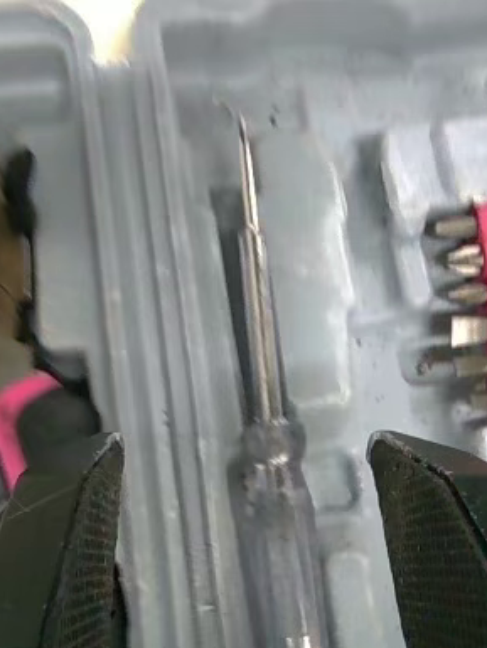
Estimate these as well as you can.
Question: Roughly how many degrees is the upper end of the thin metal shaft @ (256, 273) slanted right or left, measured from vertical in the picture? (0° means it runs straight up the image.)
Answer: Left by 5 degrees

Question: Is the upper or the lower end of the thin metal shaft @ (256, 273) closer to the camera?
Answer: Lower

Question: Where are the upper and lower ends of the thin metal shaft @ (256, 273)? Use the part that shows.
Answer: (242, 114) and (269, 421)

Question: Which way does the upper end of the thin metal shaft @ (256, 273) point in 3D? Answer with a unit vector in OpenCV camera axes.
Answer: x=-0.08, y=-0.94, z=0.33

